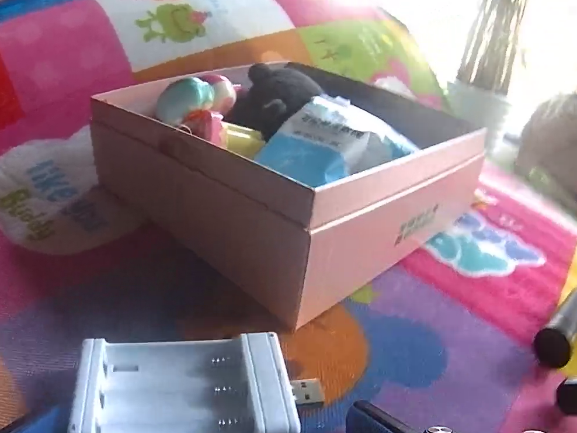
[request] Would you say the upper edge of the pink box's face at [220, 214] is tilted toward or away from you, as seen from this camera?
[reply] toward
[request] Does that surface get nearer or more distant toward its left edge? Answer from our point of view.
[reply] more distant
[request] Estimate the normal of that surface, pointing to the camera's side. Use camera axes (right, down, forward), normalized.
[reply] [-0.68, 0.27, -0.68]
